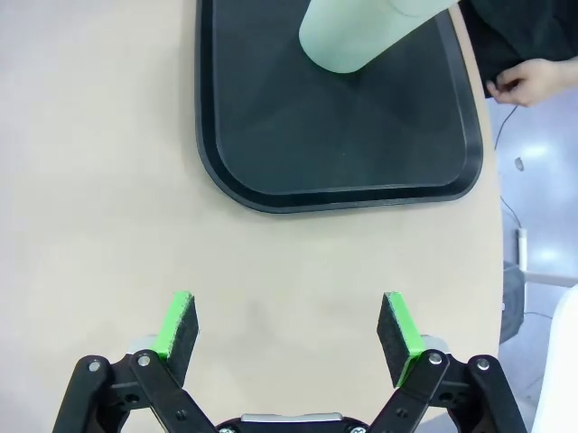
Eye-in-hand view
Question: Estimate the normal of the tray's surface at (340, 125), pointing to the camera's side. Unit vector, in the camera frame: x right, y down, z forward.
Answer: [0.25, -0.03, -0.97]

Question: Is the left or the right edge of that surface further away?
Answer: right

